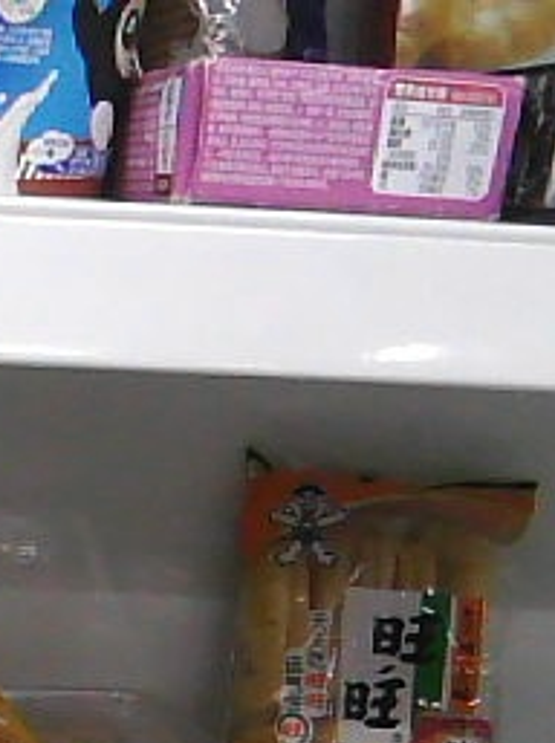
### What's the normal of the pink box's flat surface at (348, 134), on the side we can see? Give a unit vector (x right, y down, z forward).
(0.34, 0.14, -0.93)

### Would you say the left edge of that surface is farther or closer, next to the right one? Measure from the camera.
Closer

